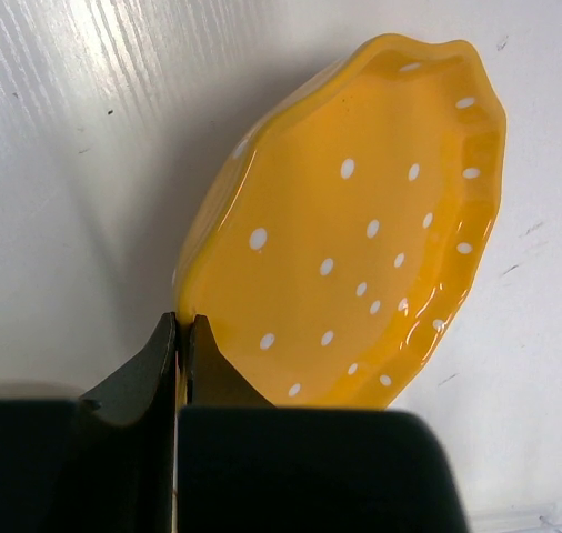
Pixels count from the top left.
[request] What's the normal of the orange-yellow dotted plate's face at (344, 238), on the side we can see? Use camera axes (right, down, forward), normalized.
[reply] (0.61, 0.38, -0.69)
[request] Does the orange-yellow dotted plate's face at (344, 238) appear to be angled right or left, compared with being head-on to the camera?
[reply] Right
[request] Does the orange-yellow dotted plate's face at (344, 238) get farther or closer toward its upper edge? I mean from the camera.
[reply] Closer
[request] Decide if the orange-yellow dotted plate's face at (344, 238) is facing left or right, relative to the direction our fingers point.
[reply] Right
